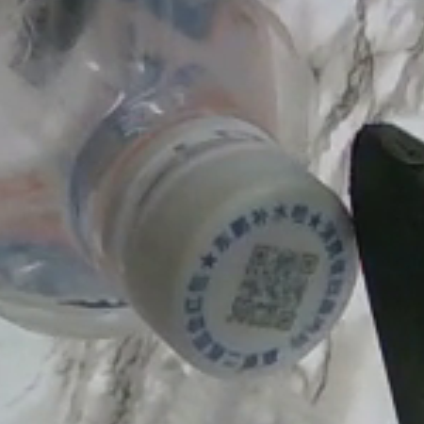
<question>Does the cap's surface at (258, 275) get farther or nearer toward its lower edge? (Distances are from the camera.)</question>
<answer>Farther.</answer>
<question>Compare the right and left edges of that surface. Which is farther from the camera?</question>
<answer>Right.</answer>
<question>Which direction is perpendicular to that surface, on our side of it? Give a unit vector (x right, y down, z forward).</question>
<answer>(0.45, 0.43, -0.78)</answer>
